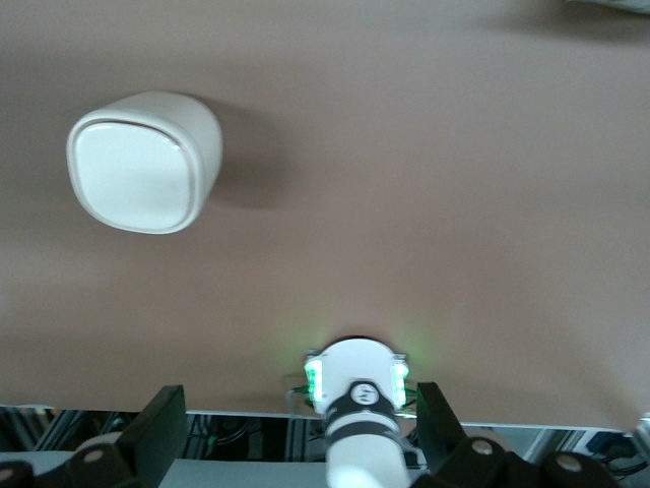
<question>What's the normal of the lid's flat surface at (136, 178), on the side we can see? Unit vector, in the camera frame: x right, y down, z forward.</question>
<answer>[-0.01, 0.52, -0.85]</answer>
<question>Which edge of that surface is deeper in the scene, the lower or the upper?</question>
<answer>Lower.</answer>
